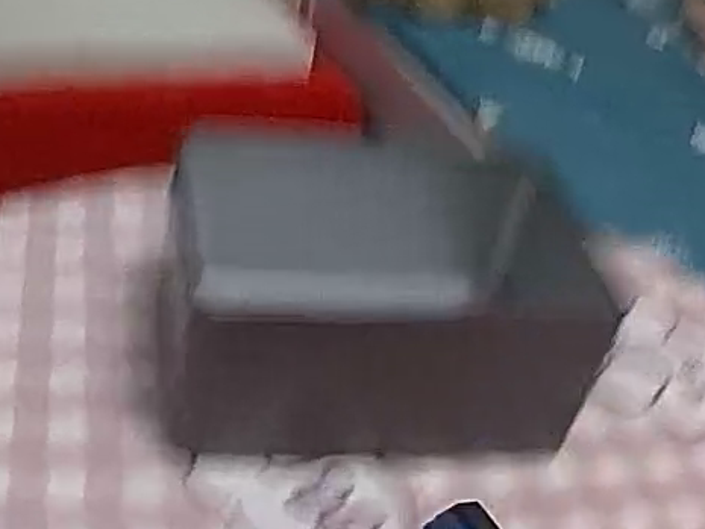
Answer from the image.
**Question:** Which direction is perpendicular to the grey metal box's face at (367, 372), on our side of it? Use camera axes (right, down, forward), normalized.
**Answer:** (0.20, 0.61, -0.77)

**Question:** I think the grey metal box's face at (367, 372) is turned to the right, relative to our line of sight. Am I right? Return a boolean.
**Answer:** true

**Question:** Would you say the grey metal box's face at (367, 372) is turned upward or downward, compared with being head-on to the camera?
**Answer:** down

